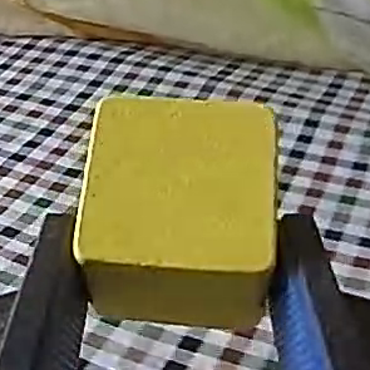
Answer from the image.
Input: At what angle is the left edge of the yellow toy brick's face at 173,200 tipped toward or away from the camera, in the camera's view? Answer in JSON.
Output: {"direction": "away", "degrees": 3}
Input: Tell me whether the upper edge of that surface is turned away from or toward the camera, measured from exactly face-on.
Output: Away.
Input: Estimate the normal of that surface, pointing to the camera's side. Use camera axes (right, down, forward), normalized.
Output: x=-0.03, y=-0.40, z=-0.92
